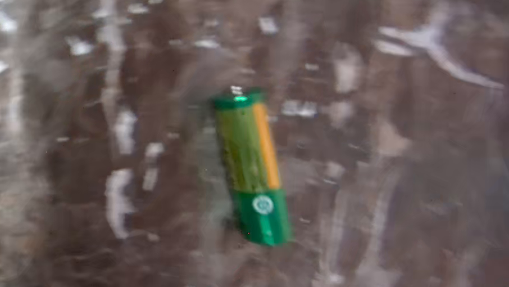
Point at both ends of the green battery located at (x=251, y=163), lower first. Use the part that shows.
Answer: (x=267, y=245) and (x=235, y=87)
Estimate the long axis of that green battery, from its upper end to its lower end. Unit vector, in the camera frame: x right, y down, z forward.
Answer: (0.15, 0.95, 0.28)
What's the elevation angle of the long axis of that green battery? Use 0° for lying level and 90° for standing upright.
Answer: 1 degree
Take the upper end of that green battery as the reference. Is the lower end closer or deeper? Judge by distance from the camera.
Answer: deeper
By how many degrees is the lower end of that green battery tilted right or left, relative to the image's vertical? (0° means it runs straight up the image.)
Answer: 11 degrees right
